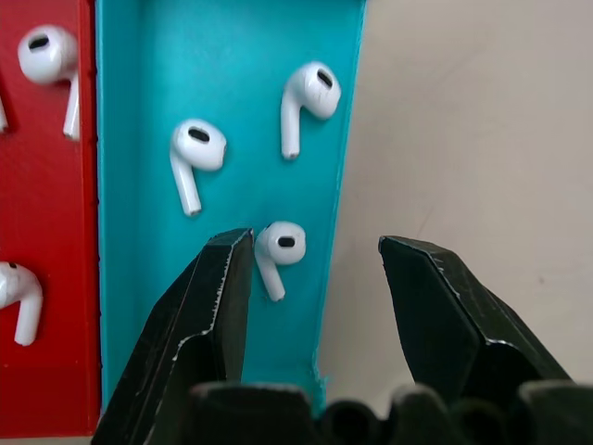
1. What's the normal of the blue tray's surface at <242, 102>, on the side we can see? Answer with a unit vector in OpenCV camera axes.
[0.17, 0.21, -0.96]
